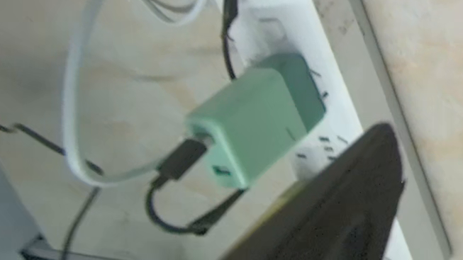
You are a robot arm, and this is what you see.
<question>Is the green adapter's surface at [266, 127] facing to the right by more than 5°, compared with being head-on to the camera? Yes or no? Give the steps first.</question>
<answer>Normal (right, down, forward): (0.42, 0.27, -0.86)
Result: yes</answer>
